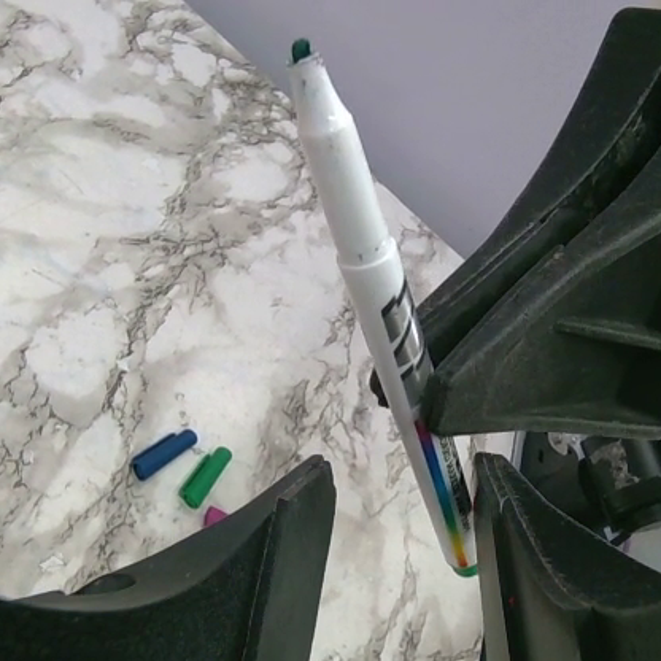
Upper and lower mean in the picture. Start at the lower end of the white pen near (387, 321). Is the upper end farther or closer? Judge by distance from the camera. Closer.
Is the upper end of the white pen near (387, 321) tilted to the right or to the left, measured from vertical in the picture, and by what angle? To the left by 18 degrees.
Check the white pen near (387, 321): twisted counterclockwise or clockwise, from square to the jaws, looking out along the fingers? Counterclockwise.
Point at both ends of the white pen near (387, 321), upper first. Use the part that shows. (298, 40) and (468, 576)
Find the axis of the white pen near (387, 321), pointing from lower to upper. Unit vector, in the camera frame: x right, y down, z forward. x=-0.30, y=-0.76, z=-0.57
